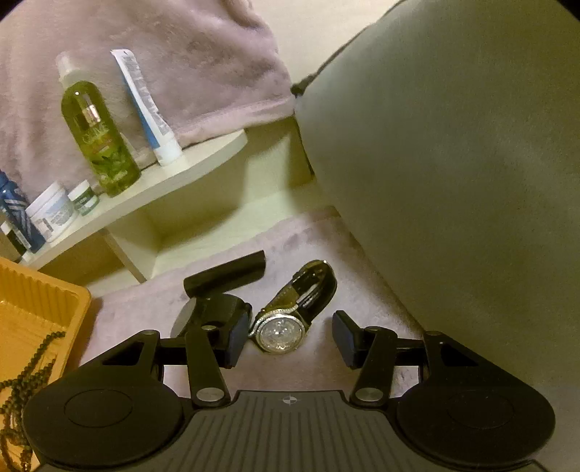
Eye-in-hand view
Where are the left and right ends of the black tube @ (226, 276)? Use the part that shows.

(185, 291) and (267, 261)

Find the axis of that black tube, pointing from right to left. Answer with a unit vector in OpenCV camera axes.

x=-0.94, y=0.35, z=0.04

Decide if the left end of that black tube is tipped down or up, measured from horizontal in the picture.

Down.

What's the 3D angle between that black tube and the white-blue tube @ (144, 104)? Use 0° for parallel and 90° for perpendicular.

89 degrees.

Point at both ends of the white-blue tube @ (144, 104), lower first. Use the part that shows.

(172, 163) and (120, 45)

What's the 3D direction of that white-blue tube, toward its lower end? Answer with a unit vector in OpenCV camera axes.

x=0.30, y=0.79, z=0.54

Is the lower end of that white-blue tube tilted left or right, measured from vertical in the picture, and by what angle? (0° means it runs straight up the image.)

Right by 24 degrees.

